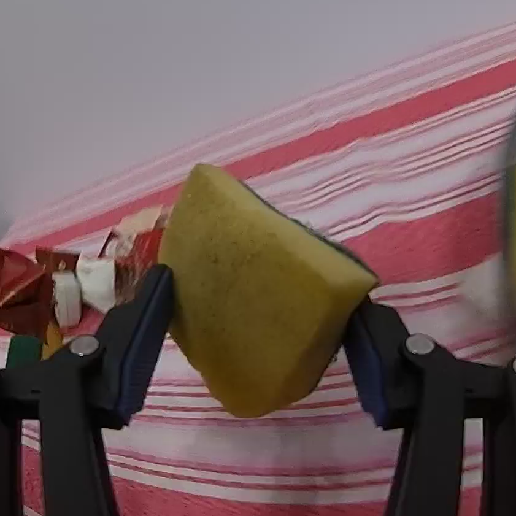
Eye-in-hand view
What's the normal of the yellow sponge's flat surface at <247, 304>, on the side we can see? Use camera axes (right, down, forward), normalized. [-0.60, 0.09, -0.79]
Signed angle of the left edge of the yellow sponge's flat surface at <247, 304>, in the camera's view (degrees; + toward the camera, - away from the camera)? -40
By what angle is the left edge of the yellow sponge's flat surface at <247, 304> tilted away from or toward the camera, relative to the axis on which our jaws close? 38° away
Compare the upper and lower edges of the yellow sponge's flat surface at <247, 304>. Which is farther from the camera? Lower
